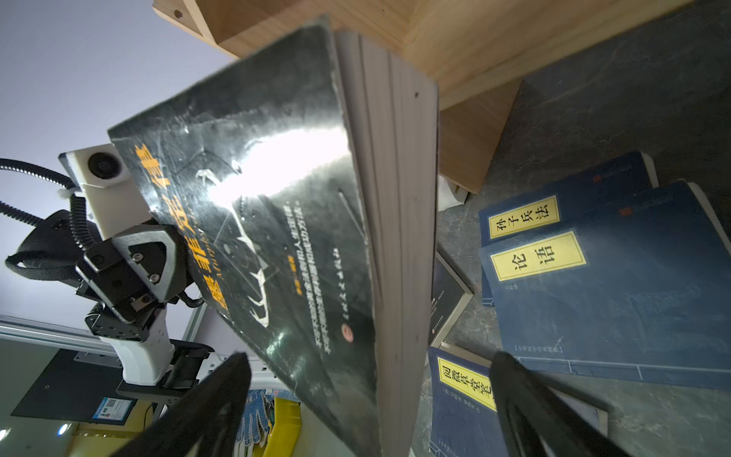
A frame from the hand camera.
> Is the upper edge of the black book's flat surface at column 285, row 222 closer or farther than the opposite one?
closer
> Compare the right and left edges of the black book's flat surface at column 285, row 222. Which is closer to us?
right
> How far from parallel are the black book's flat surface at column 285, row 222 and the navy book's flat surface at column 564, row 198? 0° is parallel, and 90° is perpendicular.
44°
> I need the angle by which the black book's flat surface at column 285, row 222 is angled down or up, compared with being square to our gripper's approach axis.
1° down
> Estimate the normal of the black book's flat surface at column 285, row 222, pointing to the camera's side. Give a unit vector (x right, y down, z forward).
[-0.59, 0.40, -0.70]
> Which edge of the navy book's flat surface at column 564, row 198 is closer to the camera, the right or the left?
right
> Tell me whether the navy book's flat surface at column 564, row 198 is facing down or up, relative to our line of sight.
up
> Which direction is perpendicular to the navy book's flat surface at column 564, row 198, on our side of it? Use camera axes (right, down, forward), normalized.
[-0.90, -0.20, -0.38]
